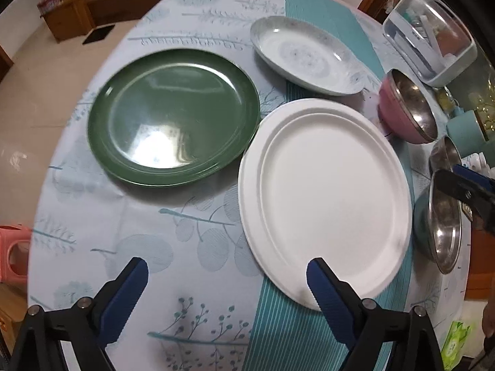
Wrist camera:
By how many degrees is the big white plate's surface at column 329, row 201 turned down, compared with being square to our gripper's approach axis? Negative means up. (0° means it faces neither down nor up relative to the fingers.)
-27
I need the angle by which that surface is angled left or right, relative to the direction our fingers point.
4° right.
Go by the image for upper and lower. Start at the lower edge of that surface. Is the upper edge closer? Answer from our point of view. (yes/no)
No.
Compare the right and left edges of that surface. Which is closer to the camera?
Left.
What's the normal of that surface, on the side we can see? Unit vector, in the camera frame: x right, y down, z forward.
x=0.18, y=-0.28, z=-0.94
